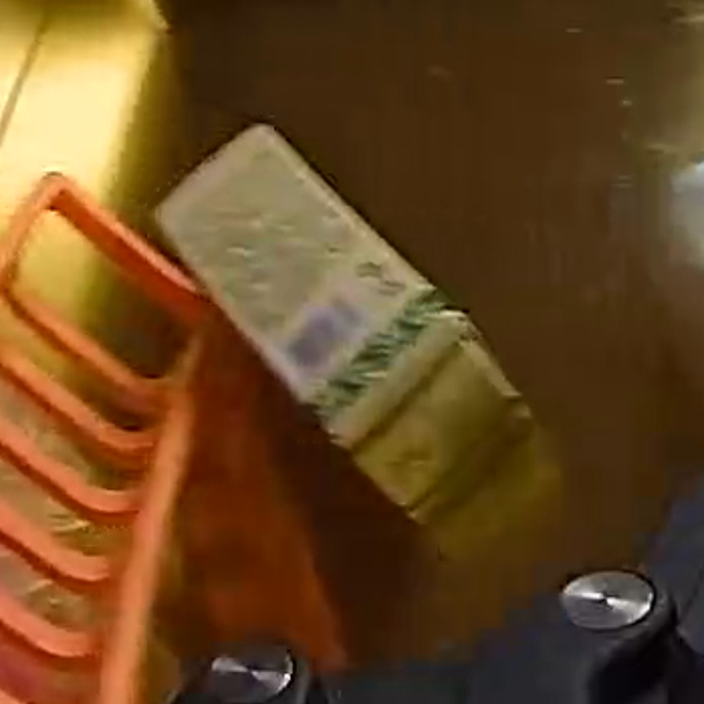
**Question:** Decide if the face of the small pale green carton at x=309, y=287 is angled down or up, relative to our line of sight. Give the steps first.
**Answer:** Normal (right, down, forward): x=-0.41, y=-0.51, z=-0.75
Result: Up

